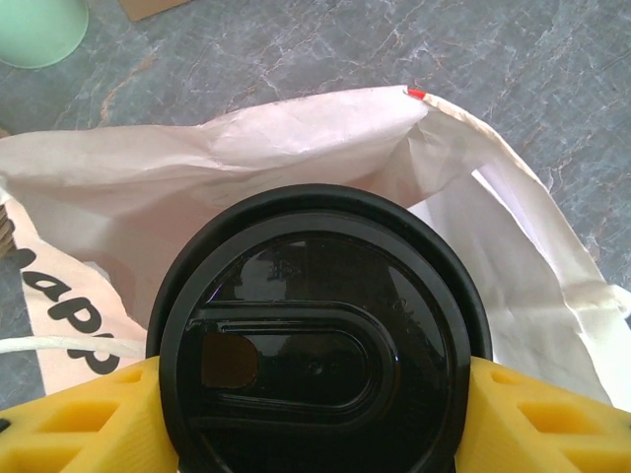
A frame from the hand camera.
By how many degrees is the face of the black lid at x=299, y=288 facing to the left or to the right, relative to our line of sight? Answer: To the left by 3 degrees
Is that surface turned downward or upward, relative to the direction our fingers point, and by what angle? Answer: Upward by 32 degrees
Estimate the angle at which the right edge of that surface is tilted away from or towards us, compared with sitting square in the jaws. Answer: 0 degrees
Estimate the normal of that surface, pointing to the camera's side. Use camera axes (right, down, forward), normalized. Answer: (-0.01, -0.11, -0.99)
